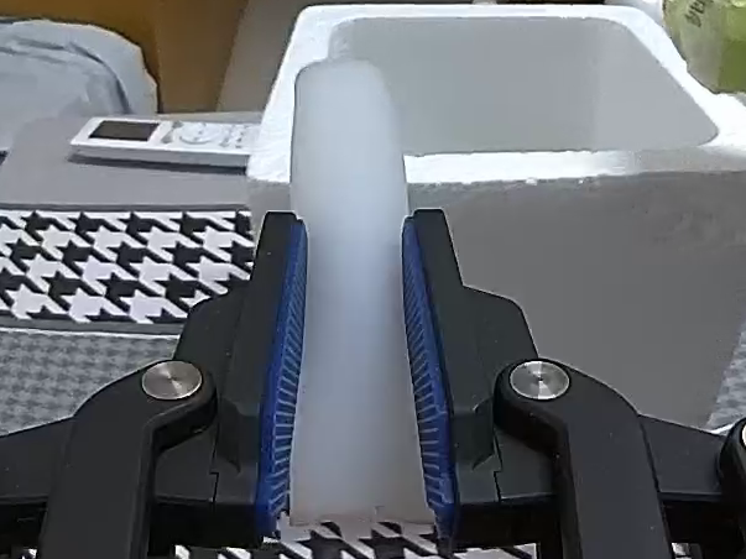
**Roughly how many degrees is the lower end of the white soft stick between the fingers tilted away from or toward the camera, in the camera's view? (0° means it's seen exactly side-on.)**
34 deg toward the camera

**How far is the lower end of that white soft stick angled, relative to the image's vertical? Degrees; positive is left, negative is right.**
-3

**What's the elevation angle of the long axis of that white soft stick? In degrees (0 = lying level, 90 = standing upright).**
21 deg

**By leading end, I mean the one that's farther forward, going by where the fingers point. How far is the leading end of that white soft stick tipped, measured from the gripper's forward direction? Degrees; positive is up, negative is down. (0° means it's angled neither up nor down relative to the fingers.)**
25

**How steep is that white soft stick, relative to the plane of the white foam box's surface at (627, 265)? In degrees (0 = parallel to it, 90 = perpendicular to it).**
68 deg

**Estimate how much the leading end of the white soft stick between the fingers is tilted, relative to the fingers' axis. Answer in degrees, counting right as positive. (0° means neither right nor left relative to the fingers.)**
-2

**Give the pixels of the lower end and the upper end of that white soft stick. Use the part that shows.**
(366, 523) and (344, 60)

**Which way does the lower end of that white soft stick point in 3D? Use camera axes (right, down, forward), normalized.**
[0.05, 0.85, -0.52]

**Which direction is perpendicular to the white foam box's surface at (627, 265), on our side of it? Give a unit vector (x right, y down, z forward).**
[-0.01, 0.60, -0.80]

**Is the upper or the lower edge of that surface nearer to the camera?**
the upper edge

